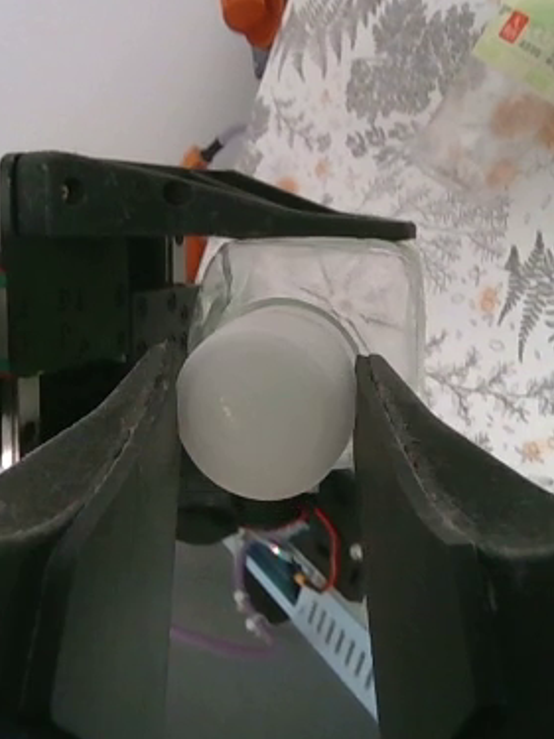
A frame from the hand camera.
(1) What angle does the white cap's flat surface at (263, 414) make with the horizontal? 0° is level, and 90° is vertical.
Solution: 60 degrees.
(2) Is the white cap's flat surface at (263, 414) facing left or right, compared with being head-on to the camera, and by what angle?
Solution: 1 degree left.
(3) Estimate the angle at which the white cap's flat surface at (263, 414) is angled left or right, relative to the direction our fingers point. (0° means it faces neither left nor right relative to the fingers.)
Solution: 0 degrees.
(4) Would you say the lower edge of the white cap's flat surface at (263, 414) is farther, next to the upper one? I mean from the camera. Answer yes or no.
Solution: Yes.
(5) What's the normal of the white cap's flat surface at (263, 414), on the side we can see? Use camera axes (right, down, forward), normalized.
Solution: [-0.01, 0.35, -0.94]
